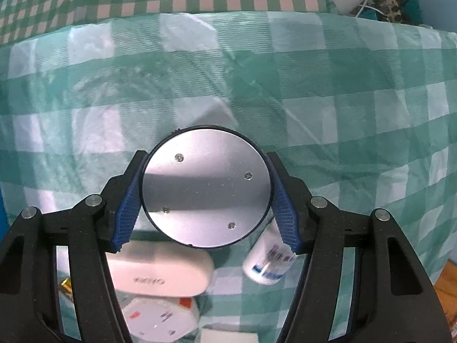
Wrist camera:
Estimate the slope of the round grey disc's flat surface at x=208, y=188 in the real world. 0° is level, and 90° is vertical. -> 9 deg
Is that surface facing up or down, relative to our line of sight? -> Down
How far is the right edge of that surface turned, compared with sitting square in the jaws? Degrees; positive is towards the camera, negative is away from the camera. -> 1
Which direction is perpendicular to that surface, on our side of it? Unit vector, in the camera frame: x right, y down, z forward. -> [0.09, 0.12, -0.99]
